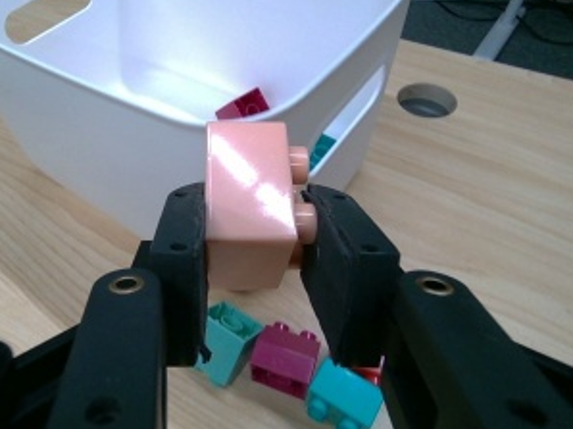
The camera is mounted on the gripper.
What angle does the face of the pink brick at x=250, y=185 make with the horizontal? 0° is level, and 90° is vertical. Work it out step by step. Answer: Normal (right, down, forward): [0.06, -0.44, -0.89]
Up: [0.03, -0.61, -0.79]
Result: 11 degrees
